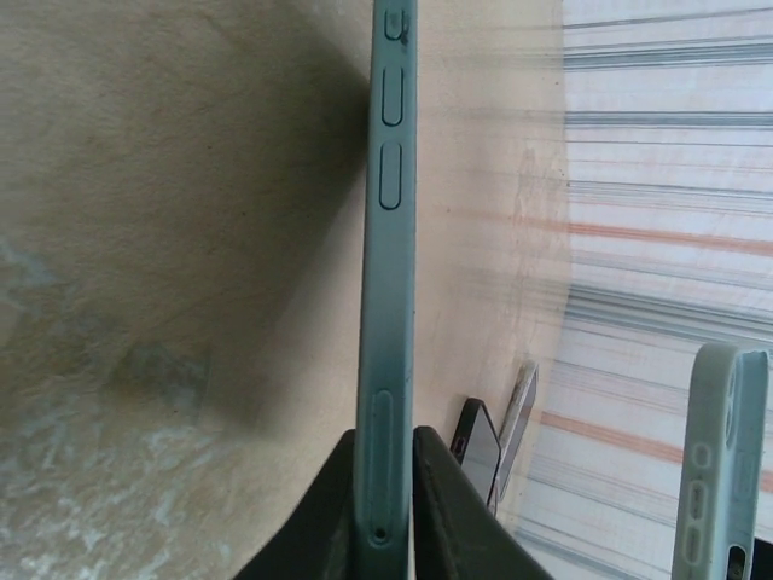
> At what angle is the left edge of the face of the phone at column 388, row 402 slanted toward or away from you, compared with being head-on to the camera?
toward by 5°
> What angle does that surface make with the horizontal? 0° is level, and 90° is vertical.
64°
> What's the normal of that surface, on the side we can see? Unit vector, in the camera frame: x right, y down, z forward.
[0.08, -0.25, -0.97]
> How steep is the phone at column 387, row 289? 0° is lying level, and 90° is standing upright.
14°
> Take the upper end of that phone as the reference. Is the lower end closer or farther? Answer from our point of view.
closer
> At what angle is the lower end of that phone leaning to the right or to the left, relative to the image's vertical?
left by 2°
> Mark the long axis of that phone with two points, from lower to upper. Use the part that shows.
column 378, row 579 and column 396, row 0
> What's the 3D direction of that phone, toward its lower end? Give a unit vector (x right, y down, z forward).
[-0.03, 0.97, -0.22]
